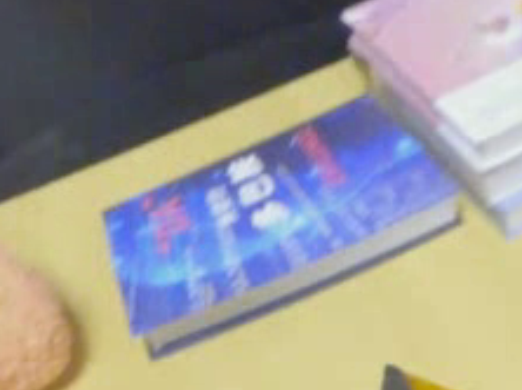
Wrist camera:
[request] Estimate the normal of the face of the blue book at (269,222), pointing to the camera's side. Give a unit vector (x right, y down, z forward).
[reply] x=-0.30, y=-0.69, z=-0.66
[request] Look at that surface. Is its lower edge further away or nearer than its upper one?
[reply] nearer
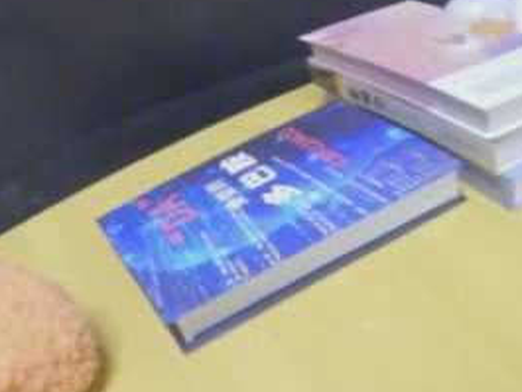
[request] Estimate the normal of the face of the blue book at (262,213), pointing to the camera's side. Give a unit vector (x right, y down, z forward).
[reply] x=-0.25, y=-0.78, z=-0.57
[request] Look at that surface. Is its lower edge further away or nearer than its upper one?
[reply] nearer
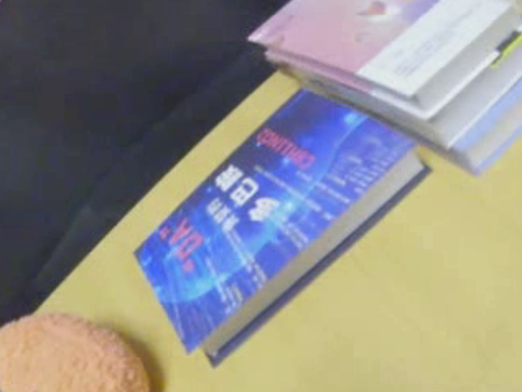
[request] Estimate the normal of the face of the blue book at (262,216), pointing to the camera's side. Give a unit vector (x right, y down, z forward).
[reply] x=-0.56, y=-0.55, z=-0.62
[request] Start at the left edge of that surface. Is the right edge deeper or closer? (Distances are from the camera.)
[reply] closer
